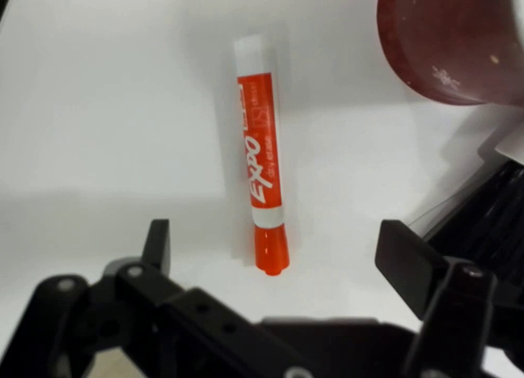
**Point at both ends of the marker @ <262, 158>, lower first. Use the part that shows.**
<272, 276> and <251, 35>

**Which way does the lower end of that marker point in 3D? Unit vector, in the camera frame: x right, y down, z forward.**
(0.09, 0.95, 0.30)

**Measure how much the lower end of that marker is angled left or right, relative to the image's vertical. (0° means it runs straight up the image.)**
Right by 5 degrees.

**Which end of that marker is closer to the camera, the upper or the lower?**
Upper.

